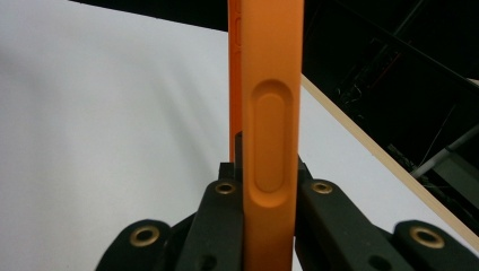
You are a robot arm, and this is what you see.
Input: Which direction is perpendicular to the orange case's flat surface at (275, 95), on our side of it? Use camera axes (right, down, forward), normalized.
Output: [-0.05, 0.29, -0.96]
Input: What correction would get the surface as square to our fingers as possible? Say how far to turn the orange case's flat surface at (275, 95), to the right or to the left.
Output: Turn it 3 degrees right.
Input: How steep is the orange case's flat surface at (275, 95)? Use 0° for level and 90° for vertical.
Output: 69 degrees.
